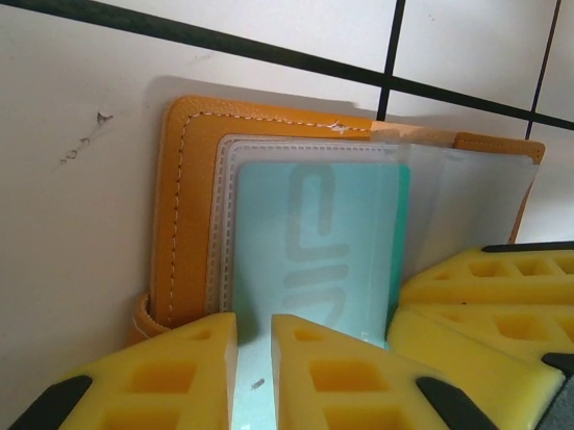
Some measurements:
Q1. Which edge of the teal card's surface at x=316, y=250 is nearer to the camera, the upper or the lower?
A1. The upper edge.

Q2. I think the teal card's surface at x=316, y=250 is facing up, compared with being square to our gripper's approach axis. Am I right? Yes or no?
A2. Yes.

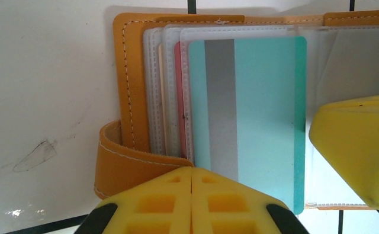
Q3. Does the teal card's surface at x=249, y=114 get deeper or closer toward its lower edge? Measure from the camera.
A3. Deeper.

